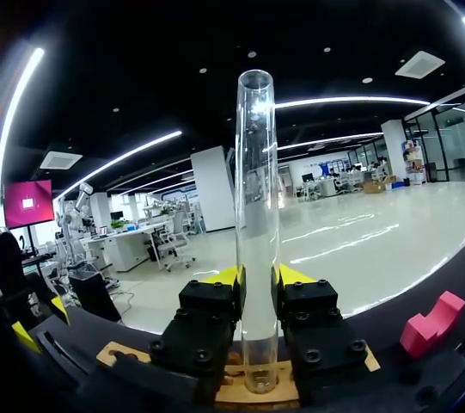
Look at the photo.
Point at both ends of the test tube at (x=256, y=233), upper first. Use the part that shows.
(x=255, y=70) and (x=261, y=392)

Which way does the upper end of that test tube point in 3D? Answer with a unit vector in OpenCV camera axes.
x=0.00, y=-1.00, z=0.05

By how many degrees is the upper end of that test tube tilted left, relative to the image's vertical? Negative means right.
1

